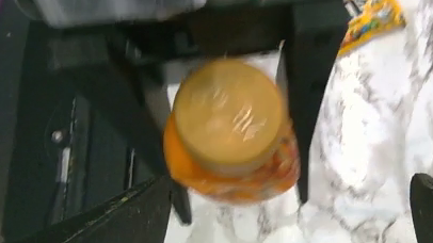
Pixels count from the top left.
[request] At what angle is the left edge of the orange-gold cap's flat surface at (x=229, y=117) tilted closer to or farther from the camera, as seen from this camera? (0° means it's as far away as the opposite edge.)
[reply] 4 degrees farther from the camera
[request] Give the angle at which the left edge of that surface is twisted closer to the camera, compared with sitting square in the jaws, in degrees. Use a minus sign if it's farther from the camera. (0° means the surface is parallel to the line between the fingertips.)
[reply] 6
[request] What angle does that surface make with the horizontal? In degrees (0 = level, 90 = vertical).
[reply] 6 degrees
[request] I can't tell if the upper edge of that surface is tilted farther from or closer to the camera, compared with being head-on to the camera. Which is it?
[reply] farther from the camera
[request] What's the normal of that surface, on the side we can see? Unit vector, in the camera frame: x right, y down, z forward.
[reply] x=-0.10, y=-0.23, z=-0.97
